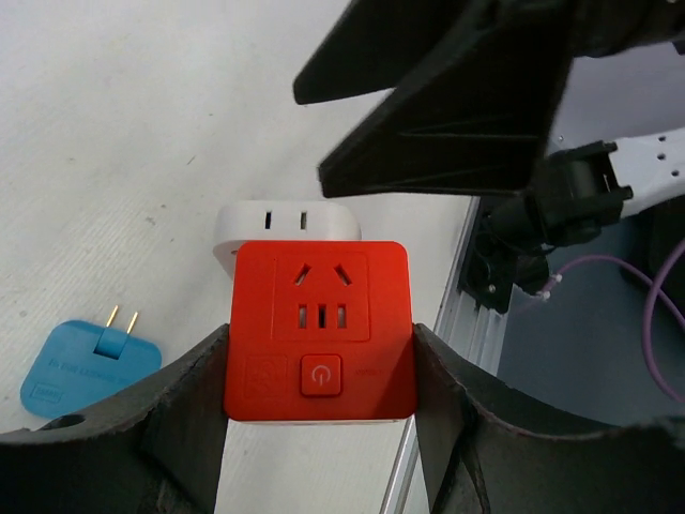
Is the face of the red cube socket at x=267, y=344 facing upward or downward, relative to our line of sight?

up

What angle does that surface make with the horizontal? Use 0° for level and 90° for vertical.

28°

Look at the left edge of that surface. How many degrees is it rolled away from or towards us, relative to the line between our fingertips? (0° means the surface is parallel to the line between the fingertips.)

towards by 2°

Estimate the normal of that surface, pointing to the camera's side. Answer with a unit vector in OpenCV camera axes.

x=0.03, y=-0.41, z=-0.91

